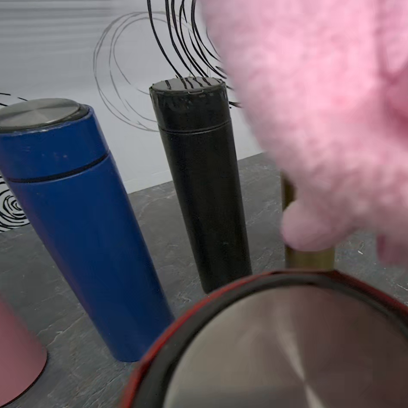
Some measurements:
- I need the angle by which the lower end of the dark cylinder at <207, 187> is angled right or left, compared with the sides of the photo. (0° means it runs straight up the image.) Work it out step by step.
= Ends: lower <233, 284>; upper <179, 78>
Result: 15° right
